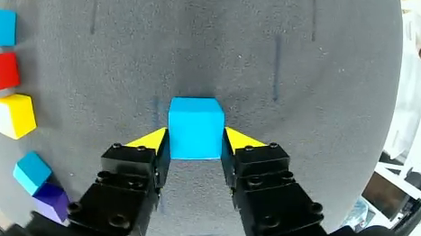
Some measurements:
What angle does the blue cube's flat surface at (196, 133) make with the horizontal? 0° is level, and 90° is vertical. 2 deg
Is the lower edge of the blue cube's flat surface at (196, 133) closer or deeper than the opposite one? deeper
